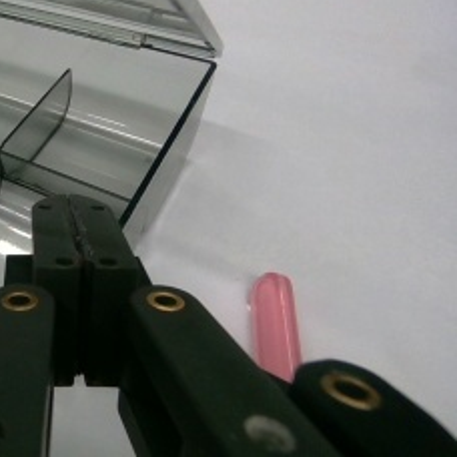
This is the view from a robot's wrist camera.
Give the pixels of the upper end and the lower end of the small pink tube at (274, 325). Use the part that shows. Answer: (269, 273) and (280, 381)
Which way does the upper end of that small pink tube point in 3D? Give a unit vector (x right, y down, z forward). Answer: (-0.03, -0.84, 0.54)
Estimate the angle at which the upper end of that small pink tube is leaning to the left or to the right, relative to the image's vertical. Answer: 6° left.
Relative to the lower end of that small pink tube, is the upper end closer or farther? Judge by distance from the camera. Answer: Farther.
